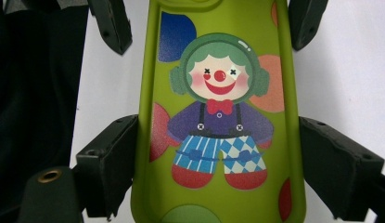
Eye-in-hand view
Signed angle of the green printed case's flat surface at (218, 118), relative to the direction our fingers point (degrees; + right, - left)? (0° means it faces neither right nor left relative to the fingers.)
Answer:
0
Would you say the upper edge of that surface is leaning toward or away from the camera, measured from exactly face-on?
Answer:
Away
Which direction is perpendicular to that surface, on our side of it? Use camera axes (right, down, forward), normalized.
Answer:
(-0.01, -0.25, -0.97)
